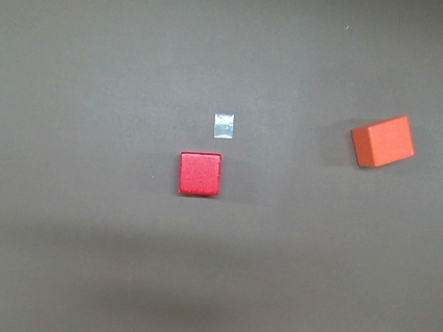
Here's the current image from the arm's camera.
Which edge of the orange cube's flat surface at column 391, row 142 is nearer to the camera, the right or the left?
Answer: Left.
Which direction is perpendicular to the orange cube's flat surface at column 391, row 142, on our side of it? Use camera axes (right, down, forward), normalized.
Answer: x=0.09, y=0.03, z=-1.00
